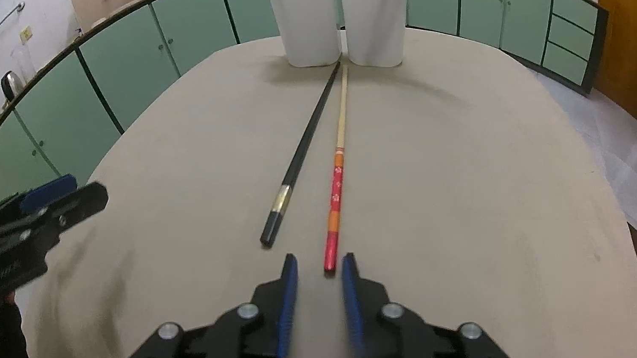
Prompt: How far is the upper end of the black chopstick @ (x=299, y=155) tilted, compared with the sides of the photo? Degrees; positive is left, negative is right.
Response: -22

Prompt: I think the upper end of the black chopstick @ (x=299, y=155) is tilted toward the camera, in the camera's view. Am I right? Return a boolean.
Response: false

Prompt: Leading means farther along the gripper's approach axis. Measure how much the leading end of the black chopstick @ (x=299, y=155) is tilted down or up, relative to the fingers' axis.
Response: 39 deg up

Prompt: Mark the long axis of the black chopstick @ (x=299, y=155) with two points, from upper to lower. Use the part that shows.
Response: (x=338, y=64) and (x=264, y=248)

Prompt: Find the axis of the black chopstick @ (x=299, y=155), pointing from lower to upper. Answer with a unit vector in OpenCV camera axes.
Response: x=0.23, y=-0.73, z=0.64

